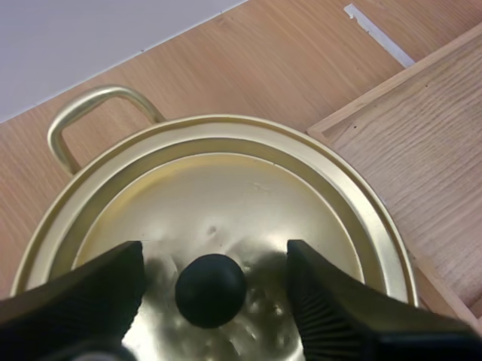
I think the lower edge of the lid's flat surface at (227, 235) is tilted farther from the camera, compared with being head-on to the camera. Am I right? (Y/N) N
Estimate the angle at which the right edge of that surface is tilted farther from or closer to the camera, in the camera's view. closer to the camera by 4 degrees
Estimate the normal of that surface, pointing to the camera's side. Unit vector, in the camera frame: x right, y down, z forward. x=-0.02, y=-0.37, z=-0.93
